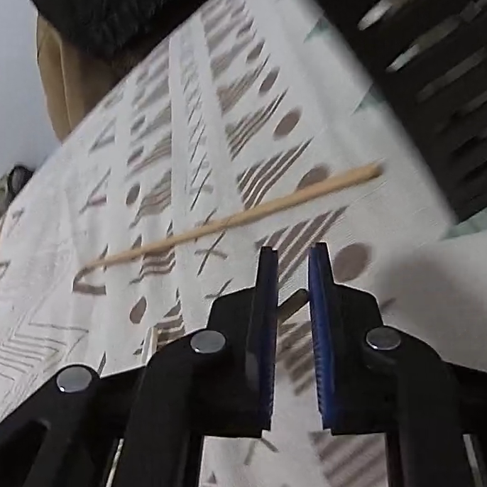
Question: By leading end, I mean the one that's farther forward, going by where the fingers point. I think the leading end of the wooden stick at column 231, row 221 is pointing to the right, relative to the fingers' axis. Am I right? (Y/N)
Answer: N

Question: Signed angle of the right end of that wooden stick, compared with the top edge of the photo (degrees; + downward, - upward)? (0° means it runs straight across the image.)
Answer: -19

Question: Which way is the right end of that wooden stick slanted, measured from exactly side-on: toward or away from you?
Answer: toward

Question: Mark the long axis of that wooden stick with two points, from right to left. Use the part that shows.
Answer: column 382, row 166 and column 79, row 271

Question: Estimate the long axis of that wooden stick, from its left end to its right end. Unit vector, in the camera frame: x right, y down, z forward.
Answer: (0.77, -0.24, -0.59)

